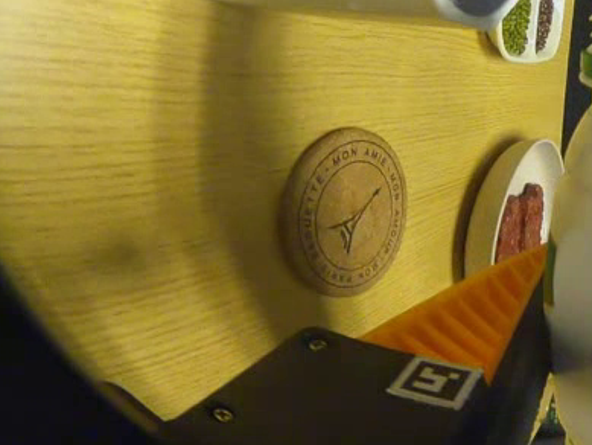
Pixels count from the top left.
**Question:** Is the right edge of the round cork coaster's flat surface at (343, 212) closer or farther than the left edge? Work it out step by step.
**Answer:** Normal (right, down, forward): x=0.69, y=0.20, z=-0.69
Result: Farther

